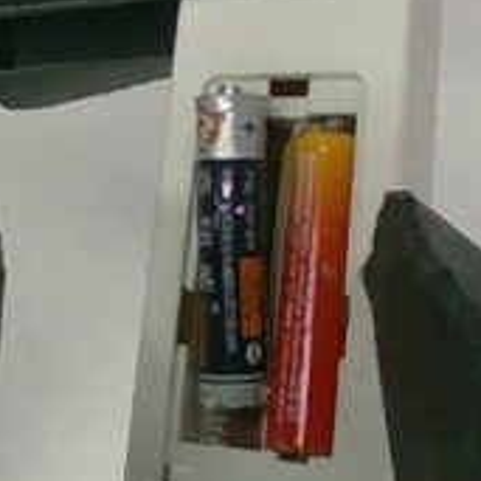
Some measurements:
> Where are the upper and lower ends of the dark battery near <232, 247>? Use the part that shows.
<231, 91> and <233, 409>
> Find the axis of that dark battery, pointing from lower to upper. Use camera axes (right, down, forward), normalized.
(-0.01, -1.00, 0.08)
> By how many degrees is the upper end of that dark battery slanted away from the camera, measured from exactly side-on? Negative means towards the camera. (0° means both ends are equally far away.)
4
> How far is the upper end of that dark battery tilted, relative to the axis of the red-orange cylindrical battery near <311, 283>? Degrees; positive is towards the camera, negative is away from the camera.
1
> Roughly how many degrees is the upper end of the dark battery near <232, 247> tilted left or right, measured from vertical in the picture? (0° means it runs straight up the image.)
0°
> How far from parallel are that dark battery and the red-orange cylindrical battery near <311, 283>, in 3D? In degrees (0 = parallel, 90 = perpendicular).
4°
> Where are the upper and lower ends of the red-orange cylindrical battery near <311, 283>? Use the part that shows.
<320, 117> and <302, 455>
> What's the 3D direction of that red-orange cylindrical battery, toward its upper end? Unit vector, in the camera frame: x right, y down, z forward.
(0.07, -0.99, 0.10)
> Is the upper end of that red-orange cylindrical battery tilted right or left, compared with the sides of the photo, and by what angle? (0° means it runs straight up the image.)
Right by 3°
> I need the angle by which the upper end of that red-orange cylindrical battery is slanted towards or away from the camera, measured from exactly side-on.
Away by 4°
